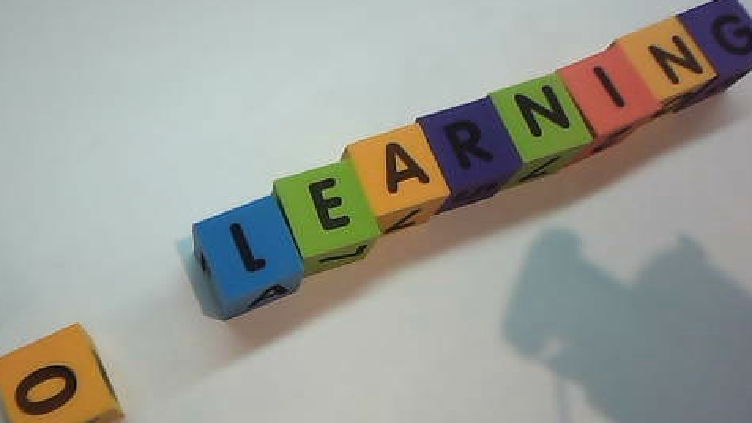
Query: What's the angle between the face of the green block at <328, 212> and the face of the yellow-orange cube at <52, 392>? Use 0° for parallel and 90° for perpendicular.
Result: 1°.
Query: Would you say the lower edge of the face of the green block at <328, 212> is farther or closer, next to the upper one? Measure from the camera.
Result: Closer.
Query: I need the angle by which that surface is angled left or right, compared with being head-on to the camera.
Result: 10° right.
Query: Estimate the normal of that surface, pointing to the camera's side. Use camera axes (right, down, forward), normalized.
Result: x=0.22, y=-0.34, z=-0.92
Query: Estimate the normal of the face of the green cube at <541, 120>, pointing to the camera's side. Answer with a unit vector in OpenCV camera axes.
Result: x=0.21, y=-0.34, z=-0.92
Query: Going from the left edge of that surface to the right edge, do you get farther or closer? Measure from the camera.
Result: Farther.
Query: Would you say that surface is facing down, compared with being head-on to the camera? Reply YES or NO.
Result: NO
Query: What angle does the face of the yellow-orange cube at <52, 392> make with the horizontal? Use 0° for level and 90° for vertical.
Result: 0°.
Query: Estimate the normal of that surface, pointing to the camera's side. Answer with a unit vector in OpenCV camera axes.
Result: x=0.21, y=-0.34, z=-0.92
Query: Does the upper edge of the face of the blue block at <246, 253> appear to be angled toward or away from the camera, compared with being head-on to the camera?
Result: Away.
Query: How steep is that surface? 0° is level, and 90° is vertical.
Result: 0°.
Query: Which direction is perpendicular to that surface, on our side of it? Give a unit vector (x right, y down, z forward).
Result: x=0.21, y=-0.34, z=-0.92
